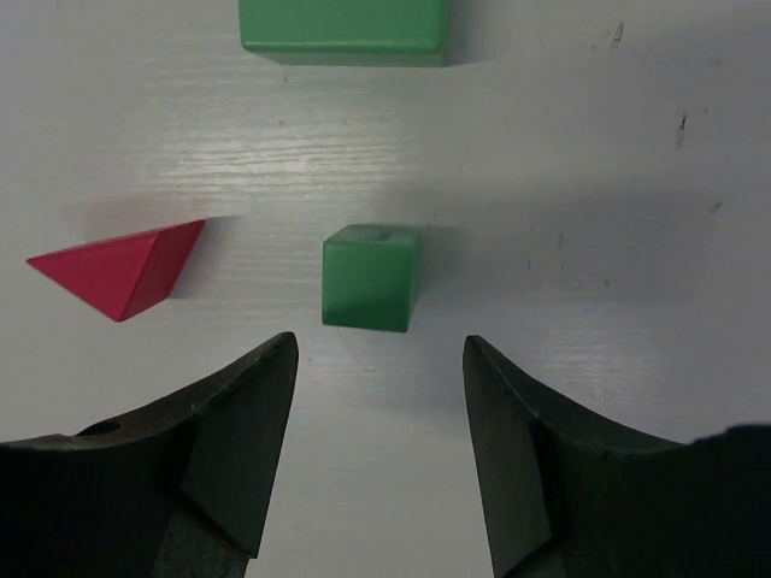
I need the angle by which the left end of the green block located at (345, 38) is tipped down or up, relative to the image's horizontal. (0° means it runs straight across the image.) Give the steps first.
Ends: left (241, 39); right (446, 38)
Result: 0°

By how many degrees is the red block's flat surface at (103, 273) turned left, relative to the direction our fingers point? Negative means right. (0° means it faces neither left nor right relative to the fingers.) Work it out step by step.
Normal (right, down, forward): (-0.09, 0.32, -0.94)
Fingers: (0.02, -0.77, 0.64)
Result: 4

